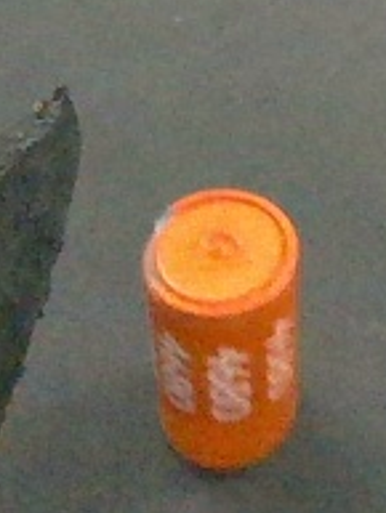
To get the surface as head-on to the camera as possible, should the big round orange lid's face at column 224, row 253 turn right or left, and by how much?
Turn it 2° right

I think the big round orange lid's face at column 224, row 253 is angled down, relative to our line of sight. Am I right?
No

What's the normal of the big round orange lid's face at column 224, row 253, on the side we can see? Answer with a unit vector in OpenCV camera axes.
(-0.05, -0.65, -0.76)

